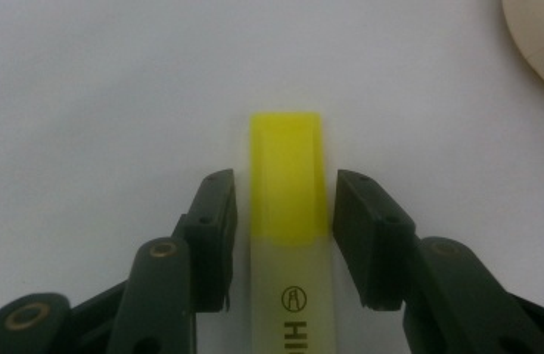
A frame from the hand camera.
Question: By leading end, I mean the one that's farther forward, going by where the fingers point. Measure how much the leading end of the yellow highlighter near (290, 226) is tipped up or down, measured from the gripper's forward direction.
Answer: Up by 63°

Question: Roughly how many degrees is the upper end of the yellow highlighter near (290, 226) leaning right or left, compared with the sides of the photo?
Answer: Left by 2°

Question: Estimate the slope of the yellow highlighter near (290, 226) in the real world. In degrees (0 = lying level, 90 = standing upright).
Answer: 1°

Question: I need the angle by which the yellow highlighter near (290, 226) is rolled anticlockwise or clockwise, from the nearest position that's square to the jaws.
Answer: Anticlockwise by 2°

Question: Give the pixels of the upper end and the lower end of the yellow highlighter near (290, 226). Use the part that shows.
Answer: (285, 111) and (295, 353)

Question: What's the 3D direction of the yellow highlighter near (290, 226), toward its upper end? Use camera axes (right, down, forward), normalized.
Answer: x=-0.04, y=-0.99, z=0.16

